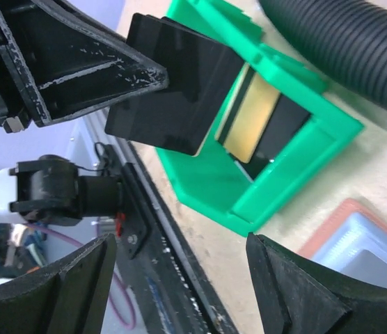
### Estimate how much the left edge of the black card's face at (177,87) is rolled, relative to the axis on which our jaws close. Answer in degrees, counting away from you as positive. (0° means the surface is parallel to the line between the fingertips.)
-8

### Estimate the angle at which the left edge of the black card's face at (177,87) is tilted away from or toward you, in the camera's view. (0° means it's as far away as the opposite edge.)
toward by 7°

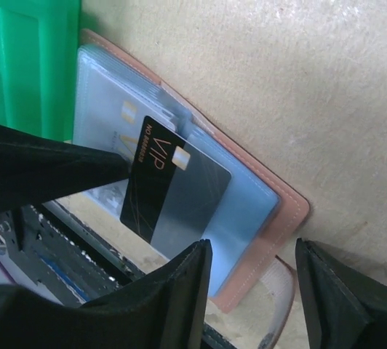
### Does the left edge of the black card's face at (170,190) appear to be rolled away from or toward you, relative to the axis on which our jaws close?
away

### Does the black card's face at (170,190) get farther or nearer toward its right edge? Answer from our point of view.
nearer

